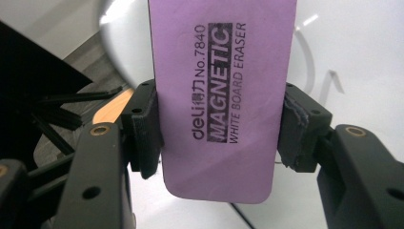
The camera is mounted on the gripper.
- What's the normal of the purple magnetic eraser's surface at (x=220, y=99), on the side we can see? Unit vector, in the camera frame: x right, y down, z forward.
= [-0.11, 0.31, -0.94]
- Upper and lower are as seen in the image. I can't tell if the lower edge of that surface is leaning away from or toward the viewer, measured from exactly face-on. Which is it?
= away from the viewer
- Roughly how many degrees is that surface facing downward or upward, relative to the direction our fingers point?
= 1 degree downward
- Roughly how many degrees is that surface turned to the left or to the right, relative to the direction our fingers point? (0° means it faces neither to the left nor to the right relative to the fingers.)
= 6 degrees to the left
